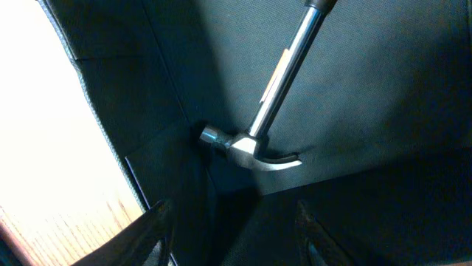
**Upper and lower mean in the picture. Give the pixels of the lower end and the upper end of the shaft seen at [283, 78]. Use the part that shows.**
[253, 137] and [317, 9]

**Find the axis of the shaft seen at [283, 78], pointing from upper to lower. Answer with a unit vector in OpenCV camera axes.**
(-0.41, 0.87, 0.28)

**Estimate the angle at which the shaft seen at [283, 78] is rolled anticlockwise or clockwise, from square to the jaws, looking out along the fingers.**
clockwise by 24°

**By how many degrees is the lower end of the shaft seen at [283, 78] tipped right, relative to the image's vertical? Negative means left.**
-27

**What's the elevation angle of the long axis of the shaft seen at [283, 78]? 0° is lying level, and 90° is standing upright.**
2°

